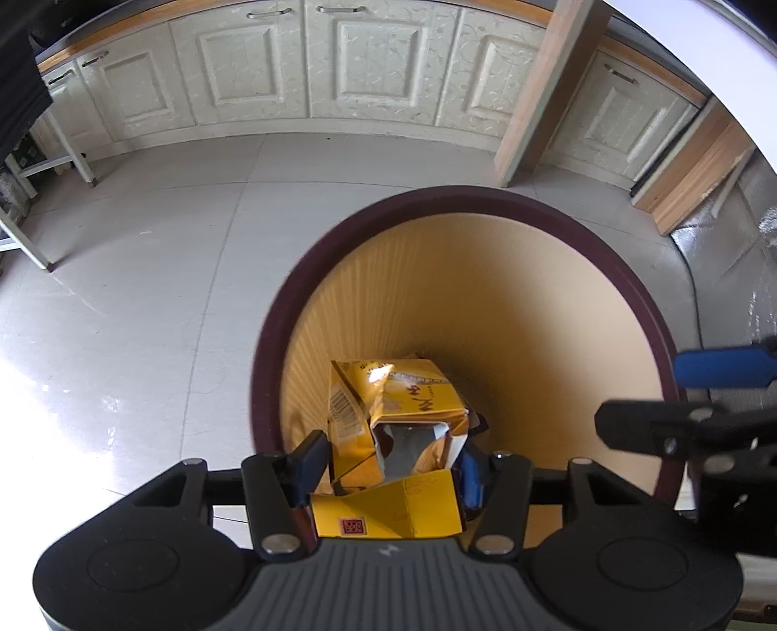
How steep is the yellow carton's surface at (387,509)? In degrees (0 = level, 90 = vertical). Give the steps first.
Normal (right, down, forward): (-0.13, -0.53, -0.84)
Up: (0.09, -0.42, -0.90)
Result: 14°
